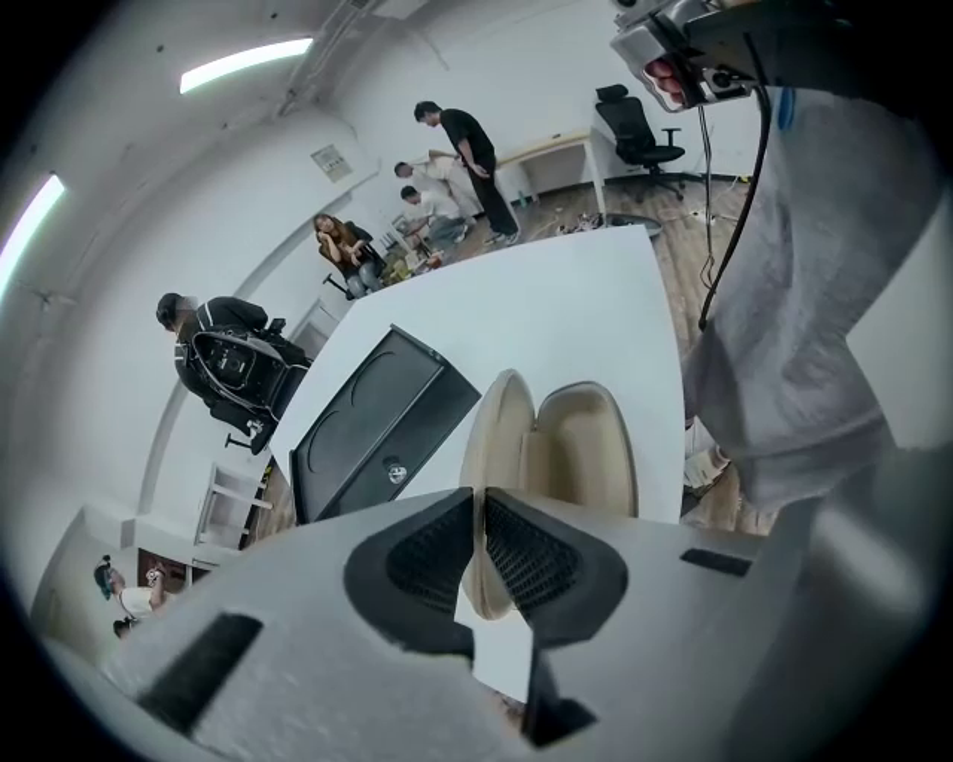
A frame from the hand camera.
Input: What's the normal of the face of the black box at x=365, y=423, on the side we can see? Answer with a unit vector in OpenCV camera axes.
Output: x=-0.48, y=-0.51, z=-0.71
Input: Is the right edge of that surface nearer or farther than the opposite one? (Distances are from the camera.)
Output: nearer
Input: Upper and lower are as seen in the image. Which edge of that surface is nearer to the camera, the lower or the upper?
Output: lower
